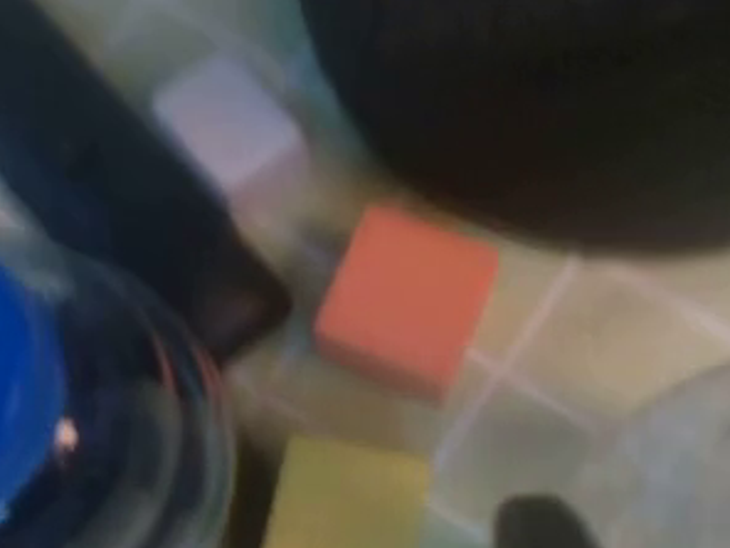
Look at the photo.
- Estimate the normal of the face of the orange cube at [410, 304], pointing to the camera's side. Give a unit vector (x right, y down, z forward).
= [-0.03, -0.27, -0.96]
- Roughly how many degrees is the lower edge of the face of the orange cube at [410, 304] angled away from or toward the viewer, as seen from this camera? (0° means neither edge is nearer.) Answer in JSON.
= {"direction": "toward", "degrees": 15}
